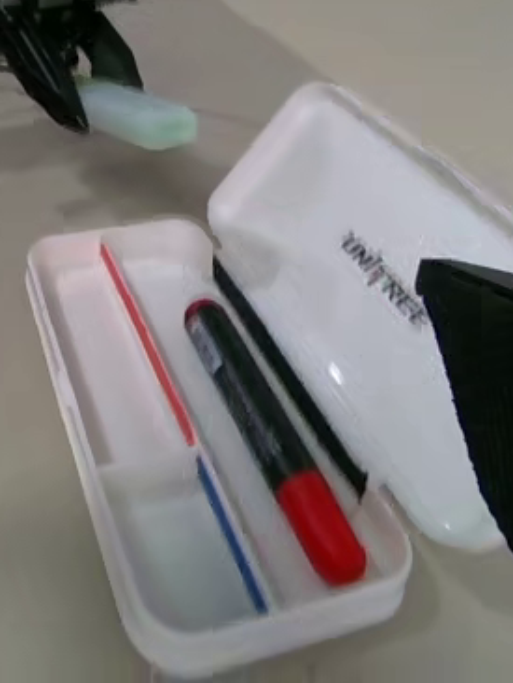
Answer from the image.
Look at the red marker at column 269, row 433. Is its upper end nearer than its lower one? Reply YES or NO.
NO

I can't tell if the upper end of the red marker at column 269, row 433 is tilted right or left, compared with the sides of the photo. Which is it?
Left

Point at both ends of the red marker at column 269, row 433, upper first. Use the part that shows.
column 195, row 302 and column 353, row 581

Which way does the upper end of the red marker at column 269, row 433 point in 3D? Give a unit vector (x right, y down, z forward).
[-0.41, -0.66, 0.63]

